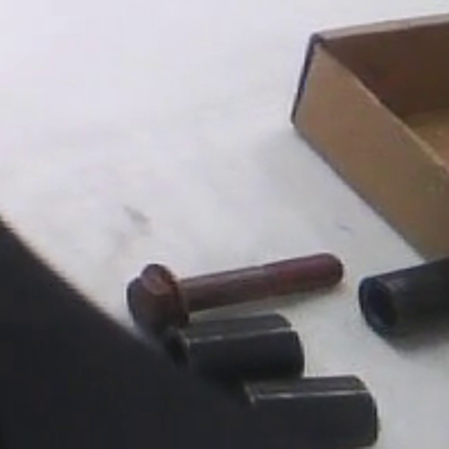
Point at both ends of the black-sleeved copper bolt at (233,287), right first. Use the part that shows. (342,268) and (128,306)
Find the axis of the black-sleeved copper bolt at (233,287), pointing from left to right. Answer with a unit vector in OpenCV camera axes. [0.74, -0.16, 0.65]
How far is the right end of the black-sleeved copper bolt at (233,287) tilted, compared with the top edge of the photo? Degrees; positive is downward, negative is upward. -10
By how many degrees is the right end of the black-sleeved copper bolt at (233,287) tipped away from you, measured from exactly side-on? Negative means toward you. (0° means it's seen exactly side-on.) 41
